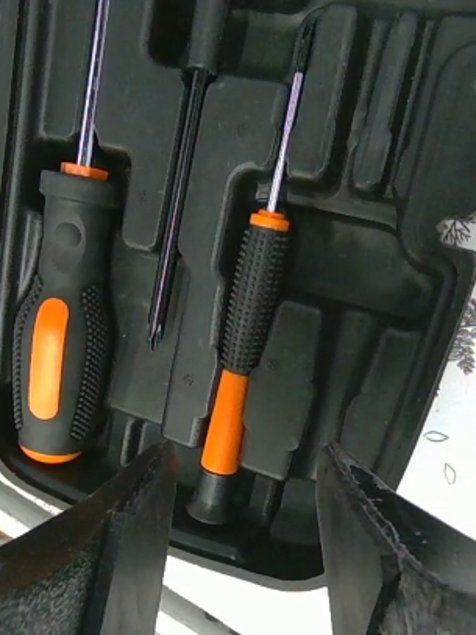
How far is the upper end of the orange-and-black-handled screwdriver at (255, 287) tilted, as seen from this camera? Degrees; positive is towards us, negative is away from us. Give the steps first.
Ends: upper (308, 25); lower (207, 523)
Axis, lower to upper (right, down, forward): [0.19, -0.97, -0.16]
Result: 7
